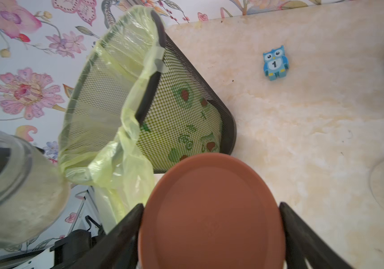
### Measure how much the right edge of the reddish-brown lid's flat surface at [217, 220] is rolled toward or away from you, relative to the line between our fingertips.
Toward me by 2 degrees.

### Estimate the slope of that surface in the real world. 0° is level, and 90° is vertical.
28 degrees.

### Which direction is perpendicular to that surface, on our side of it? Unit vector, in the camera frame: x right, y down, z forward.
x=-0.16, y=-0.25, z=-0.95

